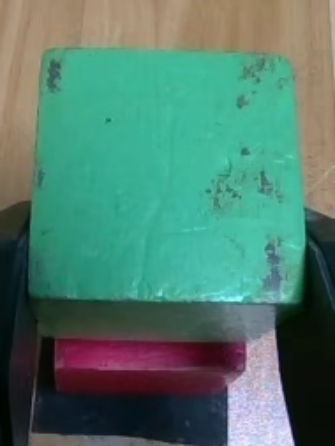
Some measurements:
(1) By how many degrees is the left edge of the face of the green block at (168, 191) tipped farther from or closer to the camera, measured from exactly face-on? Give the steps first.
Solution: Normal (right, down, forward): [0.07, -0.21, -0.98]
Result: Closer by 4°.
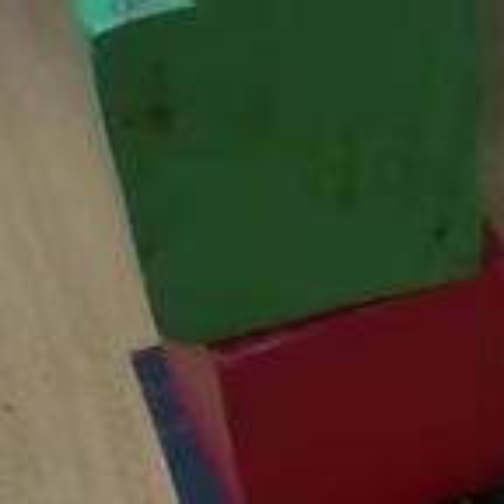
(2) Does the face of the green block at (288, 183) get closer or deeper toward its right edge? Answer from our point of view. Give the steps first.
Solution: Normal (right, down, forward): [0.25, 0.56, -0.79]
Result: Deeper.
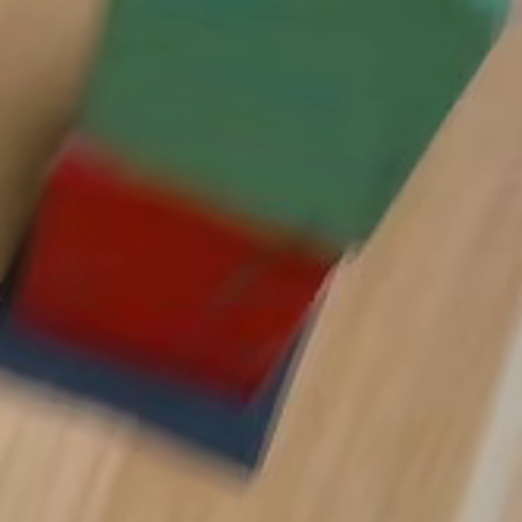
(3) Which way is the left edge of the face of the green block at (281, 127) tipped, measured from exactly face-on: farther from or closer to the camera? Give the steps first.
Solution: Normal (right, down, forward): [-0.19, 0.67, -0.71]
Result: Farther.
